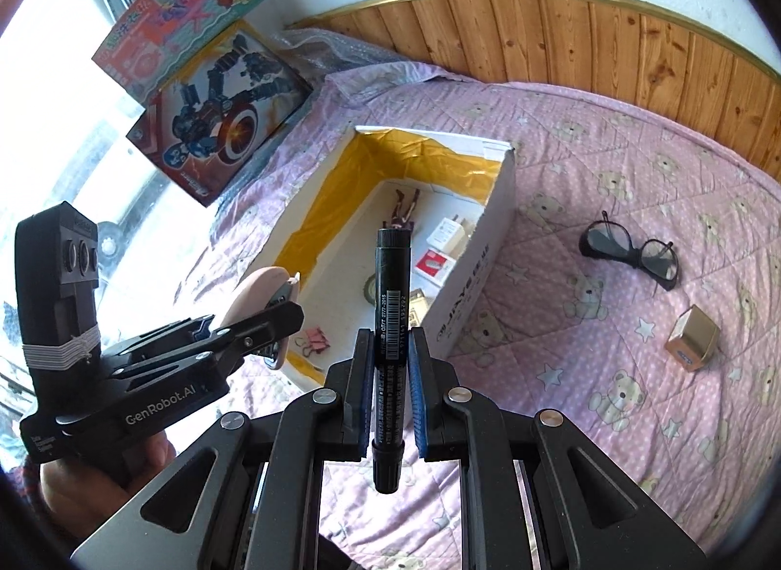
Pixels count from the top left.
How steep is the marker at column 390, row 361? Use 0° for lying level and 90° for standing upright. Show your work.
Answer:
Ends: upper column 391, row 227; lower column 388, row 493
Axis, lower to upper (right, down, forward): (0.01, -1.00, -0.02)
Up: (-0.34, -0.41, -0.85)
Result: 25°
